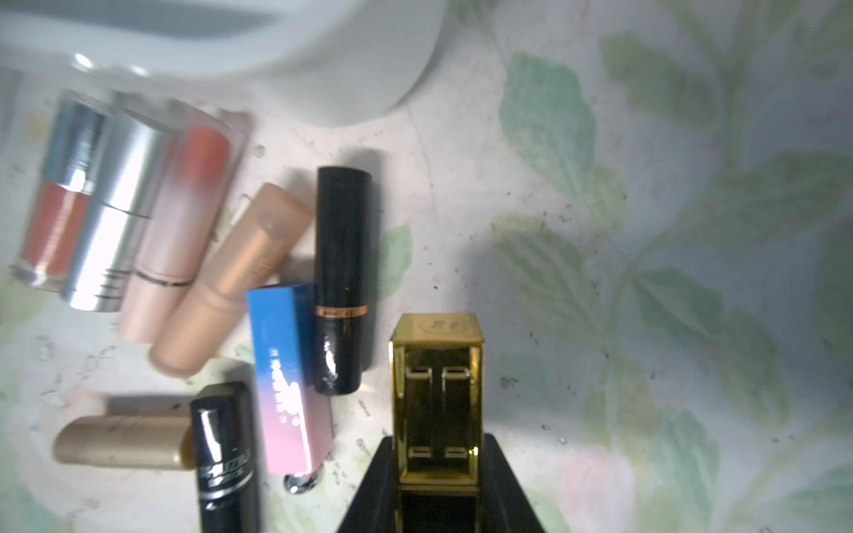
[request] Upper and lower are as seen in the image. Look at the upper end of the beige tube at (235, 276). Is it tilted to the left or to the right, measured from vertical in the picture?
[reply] To the right.
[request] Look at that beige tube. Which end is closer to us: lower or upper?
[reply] The upper end.
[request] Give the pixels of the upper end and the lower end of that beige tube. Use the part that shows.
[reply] (292, 195) and (166, 374)
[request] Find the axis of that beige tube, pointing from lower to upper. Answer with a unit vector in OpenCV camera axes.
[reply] (0.65, -0.75, -0.11)
